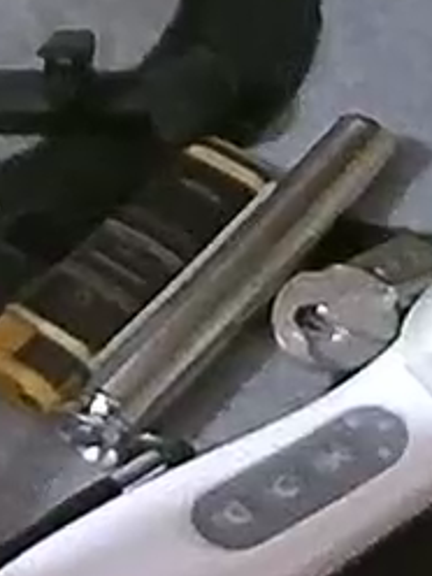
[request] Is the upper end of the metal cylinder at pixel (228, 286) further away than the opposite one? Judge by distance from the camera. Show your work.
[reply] Ends: upper (376, 120); lower (73, 445)
Axis, lower to upper (right, down, forward): [0.57, -0.65, 0.50]
Result: yes
